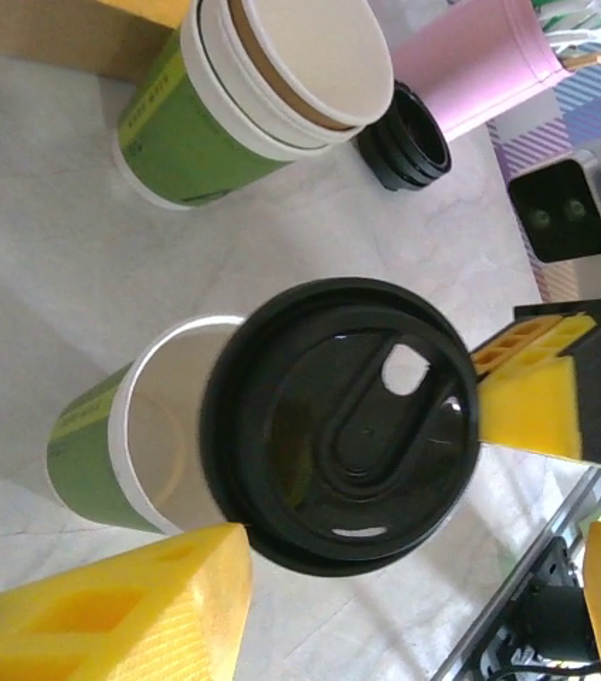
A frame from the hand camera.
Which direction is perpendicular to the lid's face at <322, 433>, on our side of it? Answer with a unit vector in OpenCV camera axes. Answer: x=0.29, y=0.00, z=-0.96
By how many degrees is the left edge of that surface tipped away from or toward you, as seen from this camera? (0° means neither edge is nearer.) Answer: Toward me by 19°
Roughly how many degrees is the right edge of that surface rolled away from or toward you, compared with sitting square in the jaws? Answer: Away from me by 28°
